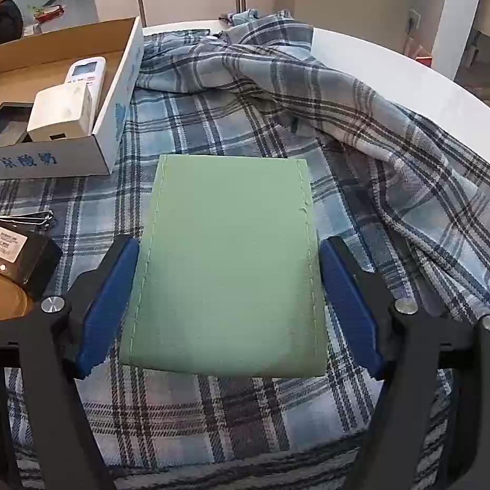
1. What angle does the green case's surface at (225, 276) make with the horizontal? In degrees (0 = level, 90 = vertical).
3 degrees.
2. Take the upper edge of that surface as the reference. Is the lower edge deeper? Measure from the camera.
No.
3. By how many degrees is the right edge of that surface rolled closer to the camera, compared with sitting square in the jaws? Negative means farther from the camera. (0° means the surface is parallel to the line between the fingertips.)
0
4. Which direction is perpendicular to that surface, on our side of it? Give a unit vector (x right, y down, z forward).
(0.05, -0.46, -0.89)
